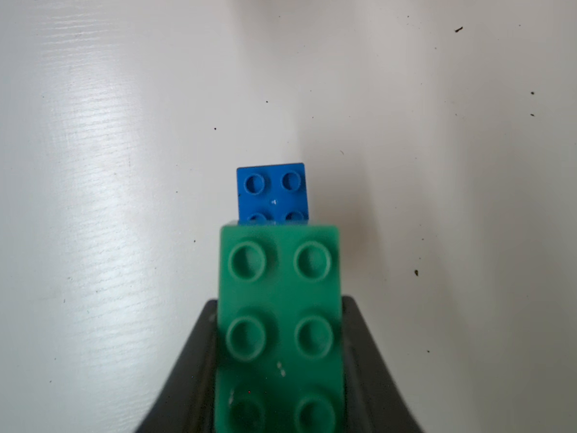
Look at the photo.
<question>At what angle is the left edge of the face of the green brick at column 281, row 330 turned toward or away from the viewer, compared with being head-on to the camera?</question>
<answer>0°</answer>
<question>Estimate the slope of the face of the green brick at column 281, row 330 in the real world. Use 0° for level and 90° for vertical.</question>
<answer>7°</answer>
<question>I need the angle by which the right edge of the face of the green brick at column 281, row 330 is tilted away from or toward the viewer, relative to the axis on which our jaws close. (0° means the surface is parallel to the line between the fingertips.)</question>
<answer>toward by 2°</answer>
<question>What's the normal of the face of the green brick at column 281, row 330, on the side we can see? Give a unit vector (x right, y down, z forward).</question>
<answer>[0.02, 0.02, -1.00]</answer>
